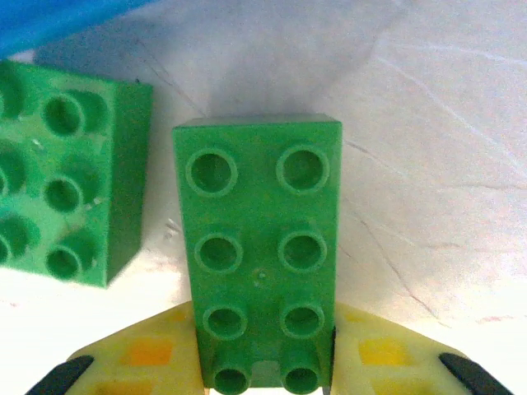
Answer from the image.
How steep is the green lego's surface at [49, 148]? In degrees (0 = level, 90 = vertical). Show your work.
Normal (right, down, forward): [-0.05, 0.26, -0.96]
Up: [-0.06, 0.30, -0.95]
Result: 2°.
